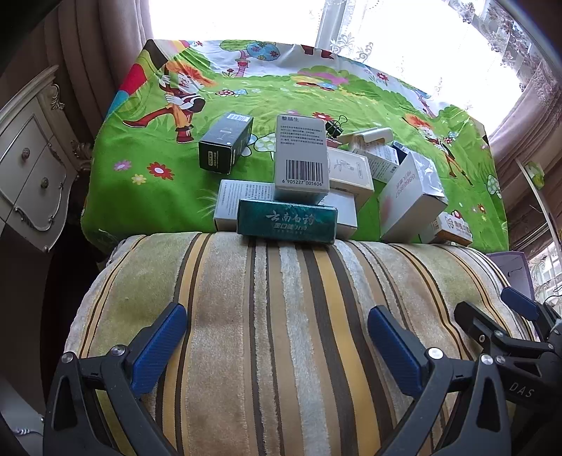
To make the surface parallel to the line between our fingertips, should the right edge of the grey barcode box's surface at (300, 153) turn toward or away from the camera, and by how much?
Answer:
Turn it 4° toward the camera
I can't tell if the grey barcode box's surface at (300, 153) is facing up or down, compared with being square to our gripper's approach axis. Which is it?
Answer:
Up
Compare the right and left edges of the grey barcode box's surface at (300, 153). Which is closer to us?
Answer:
The left edge
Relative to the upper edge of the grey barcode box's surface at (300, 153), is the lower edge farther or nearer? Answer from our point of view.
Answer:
Nearer
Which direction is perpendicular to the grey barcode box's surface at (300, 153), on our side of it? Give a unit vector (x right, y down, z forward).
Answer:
x=0.10, y=-0.19, z=-0.98
